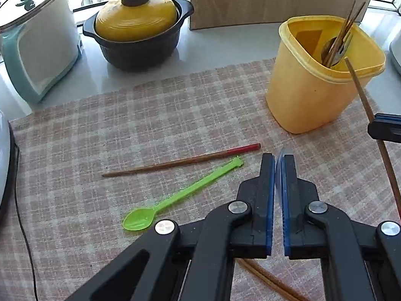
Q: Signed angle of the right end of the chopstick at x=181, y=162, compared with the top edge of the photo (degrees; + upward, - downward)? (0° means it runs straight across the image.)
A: 11
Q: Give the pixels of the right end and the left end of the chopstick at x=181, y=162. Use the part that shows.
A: x=260, y=145 and x=102, y=175
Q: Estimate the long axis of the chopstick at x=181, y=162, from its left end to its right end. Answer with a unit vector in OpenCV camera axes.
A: [0.97, -0.20, 0.10]
